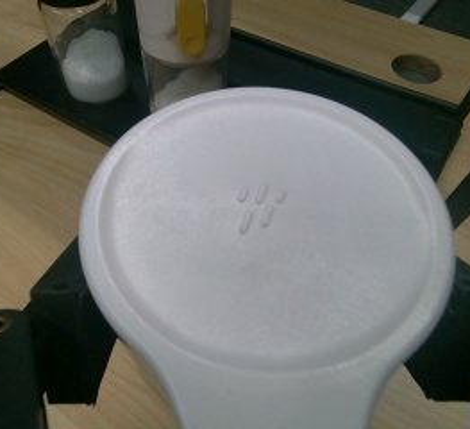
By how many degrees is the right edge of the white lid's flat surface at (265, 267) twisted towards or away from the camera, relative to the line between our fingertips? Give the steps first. Normal (right, down, forward): [0.04, -0.52, -0.85]
Line between the fingertips: [1.00, 0.01, 0.07]
Result: towards by 2°
